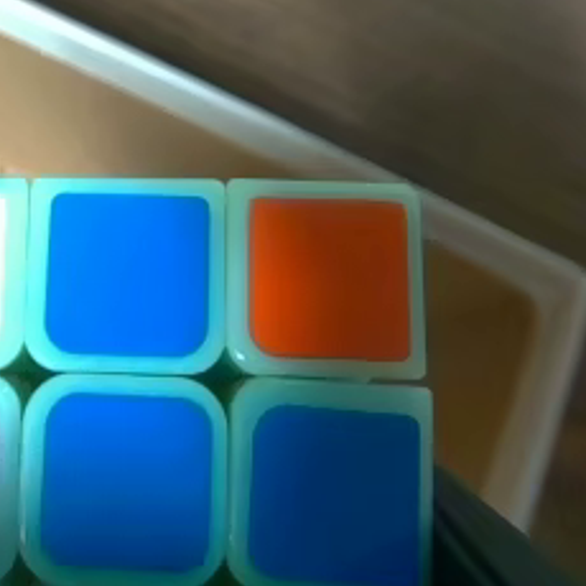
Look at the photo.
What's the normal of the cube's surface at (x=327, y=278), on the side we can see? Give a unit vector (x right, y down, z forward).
x=0.20, y=-0.12, z=-0.97

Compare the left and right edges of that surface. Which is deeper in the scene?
Right.

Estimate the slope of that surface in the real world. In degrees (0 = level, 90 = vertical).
5 degrees.

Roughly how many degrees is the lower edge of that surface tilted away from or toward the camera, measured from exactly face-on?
Toward by 8 degrees.

